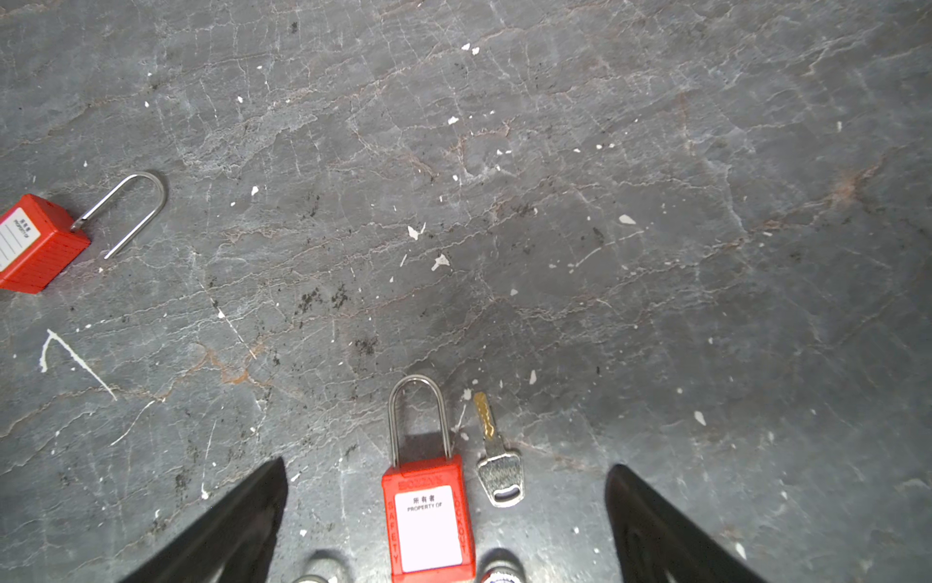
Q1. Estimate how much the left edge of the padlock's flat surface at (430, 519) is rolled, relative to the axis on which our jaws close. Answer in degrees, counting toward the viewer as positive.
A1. -6

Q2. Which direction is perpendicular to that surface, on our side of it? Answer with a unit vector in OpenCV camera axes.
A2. [-0.04, -0.19, -0.98]

